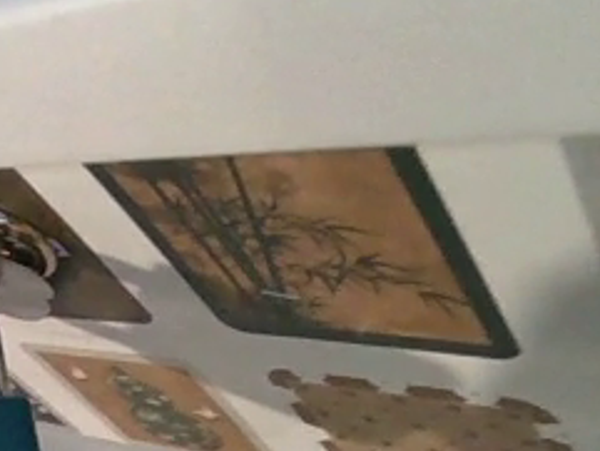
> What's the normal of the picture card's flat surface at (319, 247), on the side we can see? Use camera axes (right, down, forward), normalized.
[-0.29, 0.83, -0.49]
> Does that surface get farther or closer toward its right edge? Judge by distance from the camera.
Closer
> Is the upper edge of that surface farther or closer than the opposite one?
Closer
